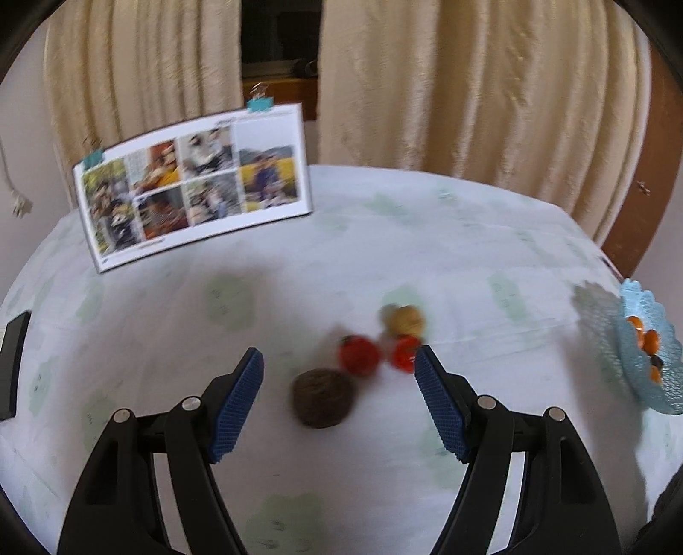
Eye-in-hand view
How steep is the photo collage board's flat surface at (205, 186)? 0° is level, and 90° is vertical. 72°
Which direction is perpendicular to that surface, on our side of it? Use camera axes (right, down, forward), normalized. x=0.41, y=0.39, z=-0.82
